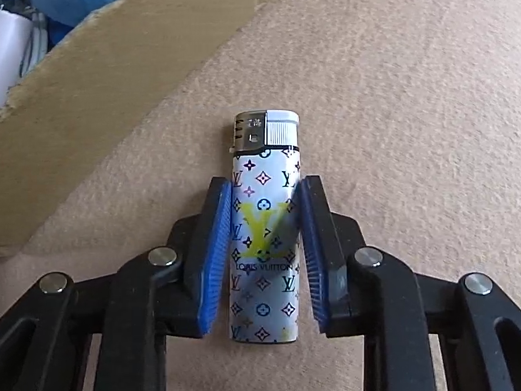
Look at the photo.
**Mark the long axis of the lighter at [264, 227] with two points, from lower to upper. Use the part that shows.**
[267, 343] and [262, 110]

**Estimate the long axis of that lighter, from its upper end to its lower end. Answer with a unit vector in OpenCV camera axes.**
[0.02, 1.00, -0.04]

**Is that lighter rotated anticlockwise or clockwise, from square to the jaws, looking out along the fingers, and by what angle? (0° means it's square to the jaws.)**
anticlockwise by 1 deg

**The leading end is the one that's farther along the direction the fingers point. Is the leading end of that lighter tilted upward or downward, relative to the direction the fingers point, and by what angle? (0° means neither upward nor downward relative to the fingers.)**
upward by 57 deg

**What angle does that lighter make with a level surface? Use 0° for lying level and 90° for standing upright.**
5 deg

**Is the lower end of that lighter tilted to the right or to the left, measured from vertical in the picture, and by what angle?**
to the right by 1 deg

